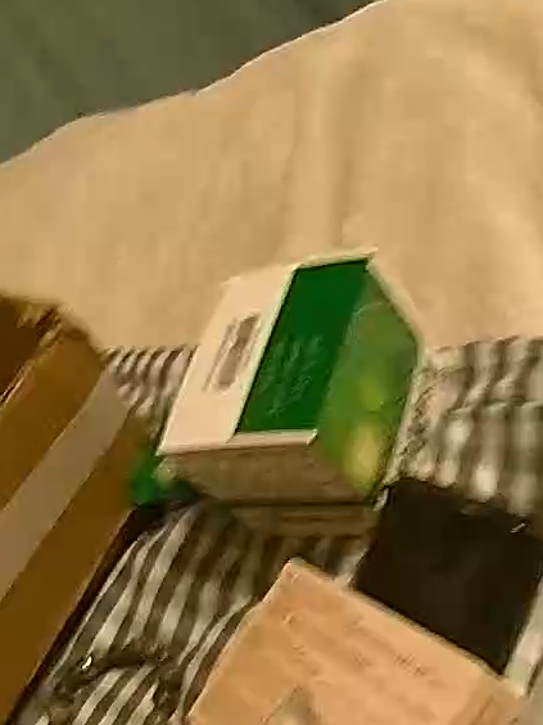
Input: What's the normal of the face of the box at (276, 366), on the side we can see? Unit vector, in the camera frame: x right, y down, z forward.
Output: (-0.53, -0.58, -0.62)
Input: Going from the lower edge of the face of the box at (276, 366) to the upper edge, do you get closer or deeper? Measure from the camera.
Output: Deeper
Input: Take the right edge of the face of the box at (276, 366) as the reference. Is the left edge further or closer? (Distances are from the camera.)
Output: Further
